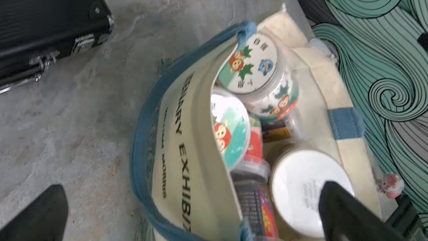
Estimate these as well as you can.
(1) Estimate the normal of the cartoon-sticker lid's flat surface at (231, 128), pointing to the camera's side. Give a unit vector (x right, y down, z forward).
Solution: (0.35, 0.24, -0.91)
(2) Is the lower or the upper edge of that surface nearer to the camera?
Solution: the upper edge
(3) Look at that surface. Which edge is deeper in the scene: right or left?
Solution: the right edge
